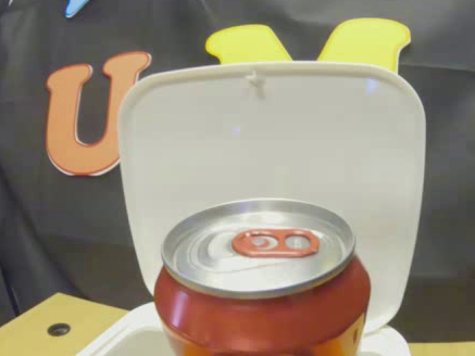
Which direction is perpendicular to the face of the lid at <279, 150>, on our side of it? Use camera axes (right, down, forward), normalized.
(-0.30, 0.22, -0.93)
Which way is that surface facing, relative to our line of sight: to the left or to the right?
To the left
